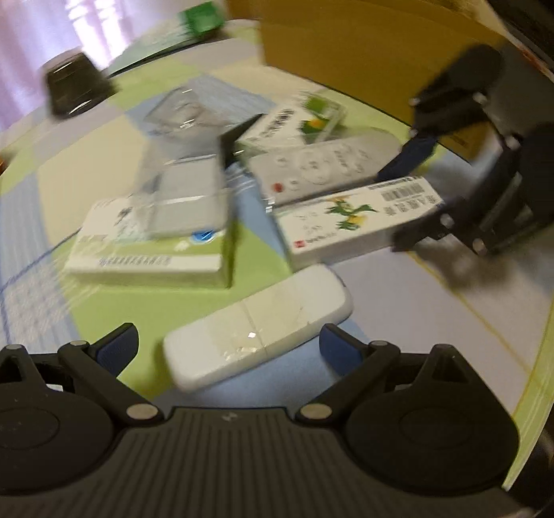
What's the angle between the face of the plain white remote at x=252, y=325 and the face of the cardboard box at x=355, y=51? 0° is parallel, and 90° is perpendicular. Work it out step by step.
Normal (right, down, forward): [-0.01, -0.51, -0.86]
Other normal: [-0.74, 0.60, -0.30]
Result: 88°
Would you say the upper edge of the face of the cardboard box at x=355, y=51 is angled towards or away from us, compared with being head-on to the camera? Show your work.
Normal (right, down, forward): [-0.74, 0.60, -0.30]
Result: Towards
